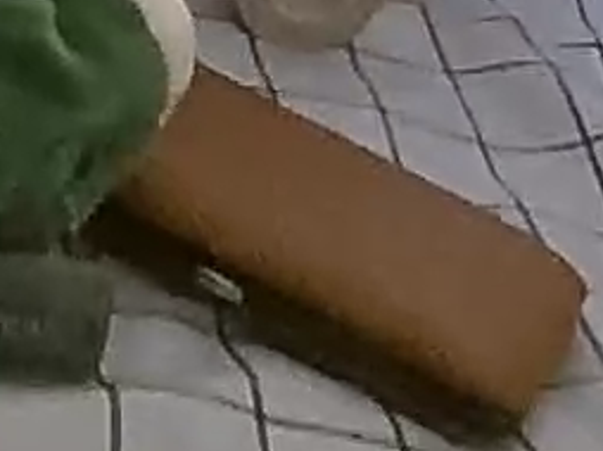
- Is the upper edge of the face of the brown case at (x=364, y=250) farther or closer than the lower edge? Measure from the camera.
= farther
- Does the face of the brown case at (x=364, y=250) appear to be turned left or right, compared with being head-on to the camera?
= right
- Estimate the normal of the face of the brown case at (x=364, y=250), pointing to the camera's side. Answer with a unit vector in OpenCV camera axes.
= (0.34, -0.78, -0.52)
